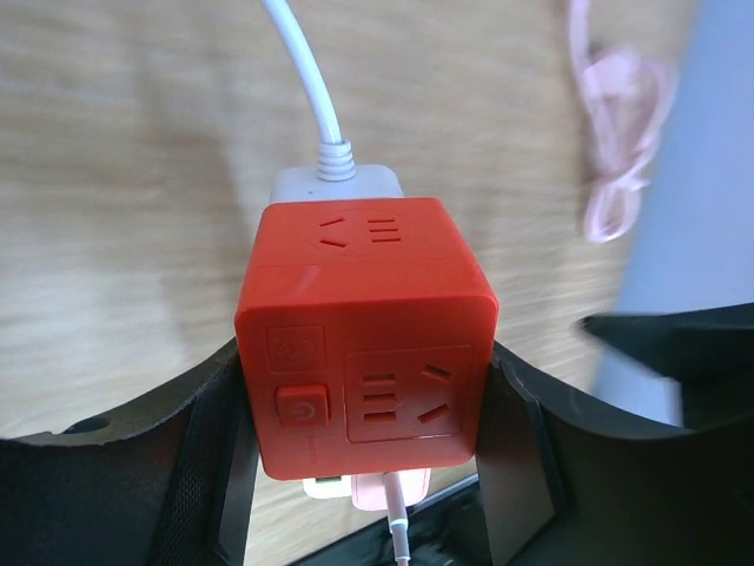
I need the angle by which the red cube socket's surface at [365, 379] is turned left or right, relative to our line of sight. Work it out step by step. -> Normal (right, down, forward): [0.10, 0.50, -0.86]
Result: 6 degrees right.
